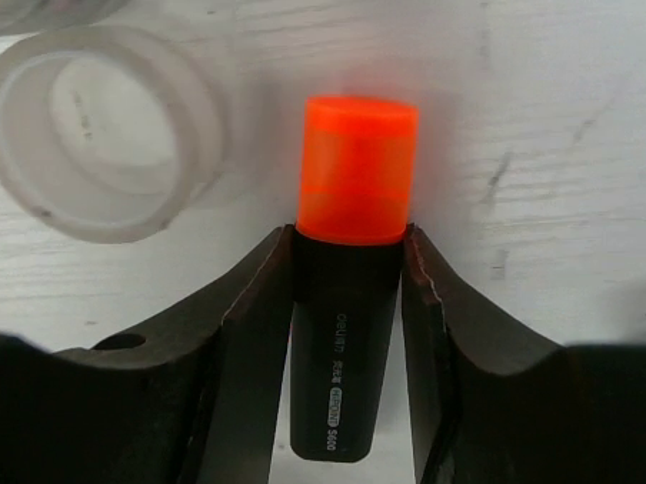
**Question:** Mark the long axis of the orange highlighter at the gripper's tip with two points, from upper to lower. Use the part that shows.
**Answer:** [361, 98] and [334, 461]

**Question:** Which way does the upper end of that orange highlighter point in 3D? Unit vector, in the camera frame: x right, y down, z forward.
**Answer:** (0.05, -0.92, -0.39)

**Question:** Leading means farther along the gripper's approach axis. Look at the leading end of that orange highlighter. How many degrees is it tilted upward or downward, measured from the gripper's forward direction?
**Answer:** Upward by 55°.

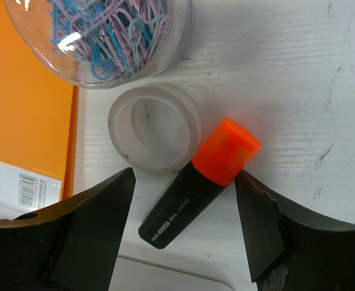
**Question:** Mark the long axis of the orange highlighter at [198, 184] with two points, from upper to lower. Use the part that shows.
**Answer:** [245, 129] and [147, 243]

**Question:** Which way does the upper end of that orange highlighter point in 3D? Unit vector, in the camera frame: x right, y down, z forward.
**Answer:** (0.54, -0.73, -0.42)

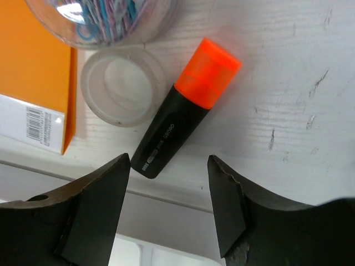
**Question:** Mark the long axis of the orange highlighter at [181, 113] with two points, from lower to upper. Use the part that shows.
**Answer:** [139, 173] and [225, 50]

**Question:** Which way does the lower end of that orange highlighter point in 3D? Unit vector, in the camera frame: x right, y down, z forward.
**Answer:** (-0.51, 0.71, 0.49)

